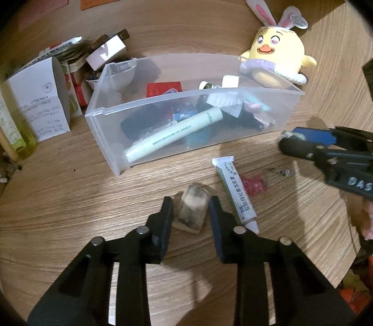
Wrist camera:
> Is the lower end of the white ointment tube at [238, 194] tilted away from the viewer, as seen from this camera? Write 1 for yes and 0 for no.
0
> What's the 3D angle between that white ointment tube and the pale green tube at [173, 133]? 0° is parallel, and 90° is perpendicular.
84 degrees
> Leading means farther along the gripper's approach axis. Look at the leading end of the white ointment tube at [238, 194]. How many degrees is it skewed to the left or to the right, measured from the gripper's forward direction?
16 degrees to the left
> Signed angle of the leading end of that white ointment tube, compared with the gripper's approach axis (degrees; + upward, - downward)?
34
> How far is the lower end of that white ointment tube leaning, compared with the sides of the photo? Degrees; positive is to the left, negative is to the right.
-24
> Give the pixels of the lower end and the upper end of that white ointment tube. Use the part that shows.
[255, 235] and [219, 155]
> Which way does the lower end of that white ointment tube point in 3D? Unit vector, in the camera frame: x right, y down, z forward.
(0.21, 0.74, -0.64)
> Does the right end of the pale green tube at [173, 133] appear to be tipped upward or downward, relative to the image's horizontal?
upward
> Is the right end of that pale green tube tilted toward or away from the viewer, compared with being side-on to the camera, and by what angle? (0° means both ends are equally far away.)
1 degree toward the viewer
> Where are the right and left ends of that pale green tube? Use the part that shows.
[221, 111] and [125, 158]
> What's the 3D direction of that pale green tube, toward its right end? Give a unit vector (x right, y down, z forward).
(0.90, -0.43, -0.03)
